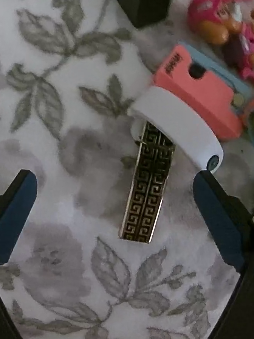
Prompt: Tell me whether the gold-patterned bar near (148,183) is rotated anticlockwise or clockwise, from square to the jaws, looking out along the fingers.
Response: Clockwise

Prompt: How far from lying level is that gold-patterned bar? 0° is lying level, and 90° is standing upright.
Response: 11 degrees

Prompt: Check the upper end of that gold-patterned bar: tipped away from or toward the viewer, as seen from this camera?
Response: Toward

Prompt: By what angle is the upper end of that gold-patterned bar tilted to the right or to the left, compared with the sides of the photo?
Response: Right by 14 degrees

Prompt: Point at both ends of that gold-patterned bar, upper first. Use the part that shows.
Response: (162,124) and (133,241)

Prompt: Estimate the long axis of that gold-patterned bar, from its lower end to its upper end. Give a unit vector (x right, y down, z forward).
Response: x=0.20, y=-0.95, z=-0.25

